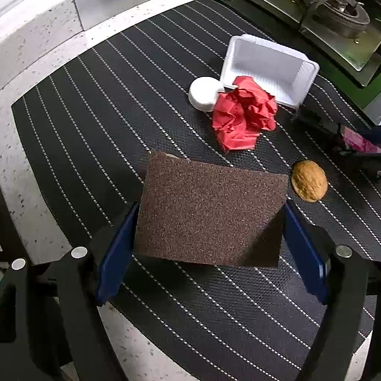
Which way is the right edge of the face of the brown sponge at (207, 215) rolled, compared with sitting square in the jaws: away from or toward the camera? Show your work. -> Normal (right, down, forward): (0.08, -0.07, -0.99)
Line between the fingertips: (1.00, 0.01, -0.08)
Result: Away.
